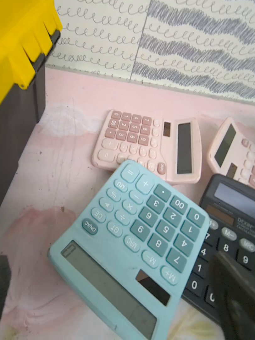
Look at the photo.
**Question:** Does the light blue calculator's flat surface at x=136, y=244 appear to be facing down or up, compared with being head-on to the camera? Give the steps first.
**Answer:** Normal (right, down, forward): (0.20, -0.53, -0.83)
Result: up

